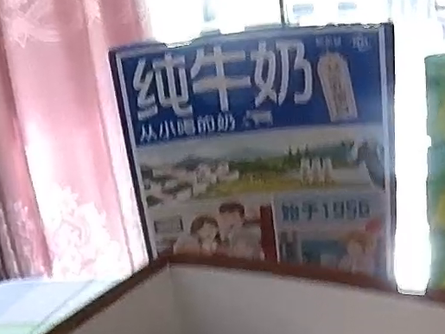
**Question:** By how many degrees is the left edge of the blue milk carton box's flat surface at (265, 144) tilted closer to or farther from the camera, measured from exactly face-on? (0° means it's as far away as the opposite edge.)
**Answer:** Farther by 4°.

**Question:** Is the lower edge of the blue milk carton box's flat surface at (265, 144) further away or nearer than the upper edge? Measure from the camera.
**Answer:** Further away.

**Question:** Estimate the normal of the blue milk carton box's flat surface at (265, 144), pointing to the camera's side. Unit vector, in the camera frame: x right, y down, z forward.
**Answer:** (-0.12, 0.25, -0.96)

